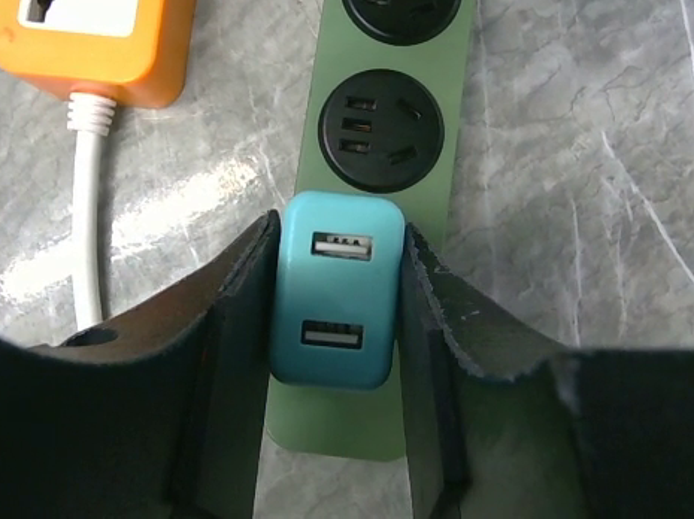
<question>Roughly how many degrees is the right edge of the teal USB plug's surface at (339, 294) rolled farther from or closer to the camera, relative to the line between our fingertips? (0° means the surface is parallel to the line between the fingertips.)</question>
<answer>4° farther</answer>
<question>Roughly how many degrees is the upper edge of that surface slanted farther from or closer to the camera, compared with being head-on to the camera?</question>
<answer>5° closer</answer>
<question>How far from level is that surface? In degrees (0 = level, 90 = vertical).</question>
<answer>1°</answer>
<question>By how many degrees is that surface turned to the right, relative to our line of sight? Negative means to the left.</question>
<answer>2</answer>
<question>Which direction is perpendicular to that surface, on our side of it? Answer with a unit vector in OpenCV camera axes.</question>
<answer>x=0.04, y=0.02, z=-1.00</answer>
